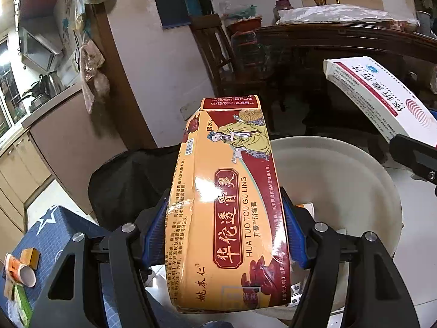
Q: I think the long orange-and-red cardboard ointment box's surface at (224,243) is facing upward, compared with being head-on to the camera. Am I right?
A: yes
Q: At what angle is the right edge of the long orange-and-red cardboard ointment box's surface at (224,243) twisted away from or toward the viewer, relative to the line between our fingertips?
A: 1° toward
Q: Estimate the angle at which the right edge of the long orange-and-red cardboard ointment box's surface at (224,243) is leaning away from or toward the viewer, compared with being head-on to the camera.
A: 0°
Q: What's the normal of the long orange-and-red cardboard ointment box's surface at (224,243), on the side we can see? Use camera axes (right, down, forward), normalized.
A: (-0.03, -0.65, -0.76)
